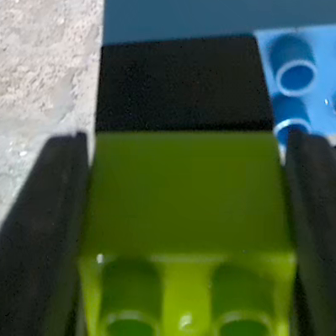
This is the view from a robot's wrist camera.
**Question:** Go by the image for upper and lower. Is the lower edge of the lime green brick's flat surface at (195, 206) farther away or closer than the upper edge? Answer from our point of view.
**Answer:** Closer

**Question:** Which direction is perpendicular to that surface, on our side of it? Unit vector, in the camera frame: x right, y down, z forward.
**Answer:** x=-0.01, y=-0.58, z=-0.81

